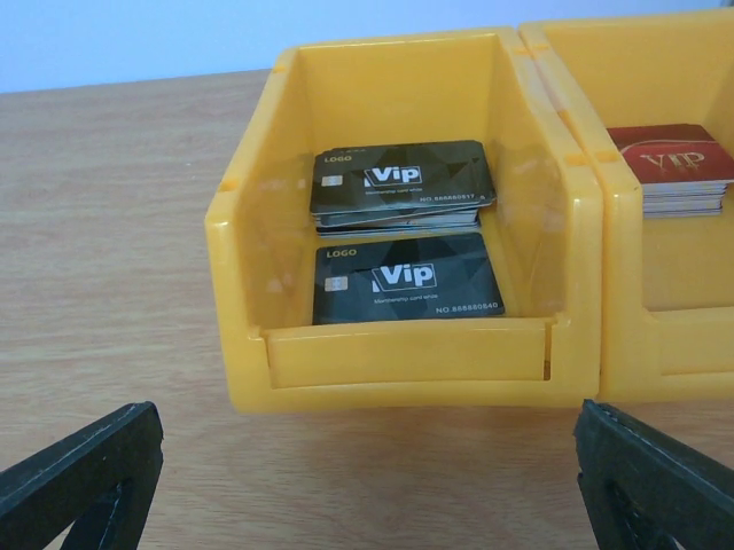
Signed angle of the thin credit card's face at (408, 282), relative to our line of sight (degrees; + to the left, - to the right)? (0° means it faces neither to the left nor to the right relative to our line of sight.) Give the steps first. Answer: Normal (right, down, forward): [-0.10, -0.67, -0.73]
Result: 3
